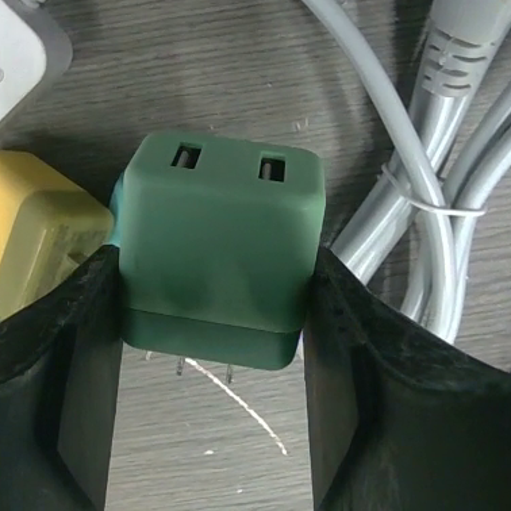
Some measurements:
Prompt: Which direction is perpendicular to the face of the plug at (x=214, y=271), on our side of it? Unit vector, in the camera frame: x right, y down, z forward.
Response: [-0.02, 0.45, -0.89]

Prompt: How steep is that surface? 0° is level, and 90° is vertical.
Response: 8 deg

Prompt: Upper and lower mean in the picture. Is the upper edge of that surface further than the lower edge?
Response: No

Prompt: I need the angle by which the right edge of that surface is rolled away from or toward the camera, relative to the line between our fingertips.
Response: 5 deg toward

